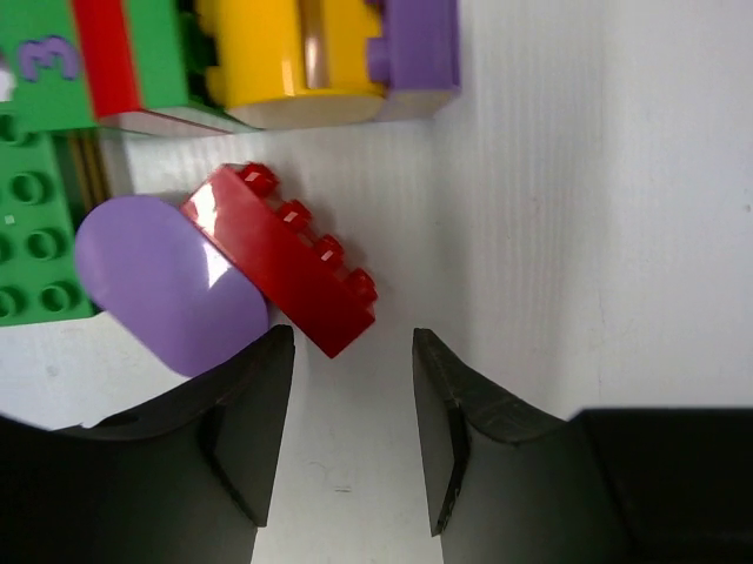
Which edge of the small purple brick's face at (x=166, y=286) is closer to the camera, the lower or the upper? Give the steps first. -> Normal (right, down, forward): x=0.04, y=0.25, z=-0.97
Result: upper
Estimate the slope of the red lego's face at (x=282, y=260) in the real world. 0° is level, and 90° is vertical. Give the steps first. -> Normal (right, down, forward): x=0.12, y=0.25, z=-0.96
Up: x=0.07, y=0.22, z=-0.97
Result: 3°
